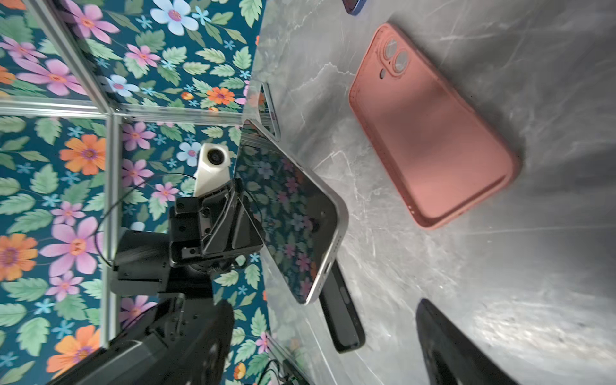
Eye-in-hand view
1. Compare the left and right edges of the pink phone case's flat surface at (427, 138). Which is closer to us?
right
